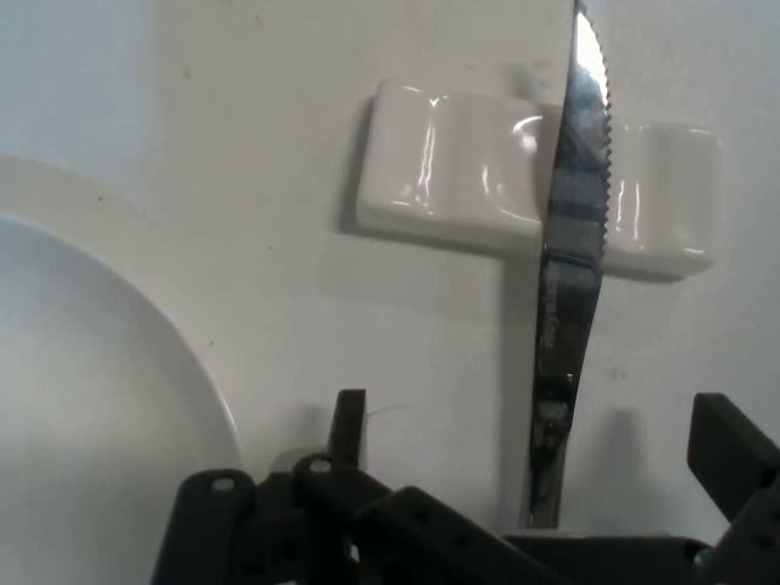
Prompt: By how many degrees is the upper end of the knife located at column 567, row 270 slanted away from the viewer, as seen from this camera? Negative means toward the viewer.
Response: -2

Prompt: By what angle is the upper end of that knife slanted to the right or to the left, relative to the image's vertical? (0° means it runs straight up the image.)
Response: To the right by 6°.

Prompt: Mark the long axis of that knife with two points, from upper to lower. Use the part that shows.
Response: column 598, row 0 and column 540, row 529

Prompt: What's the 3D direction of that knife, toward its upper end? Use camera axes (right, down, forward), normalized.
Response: [0.09, -0.99, -0.08]

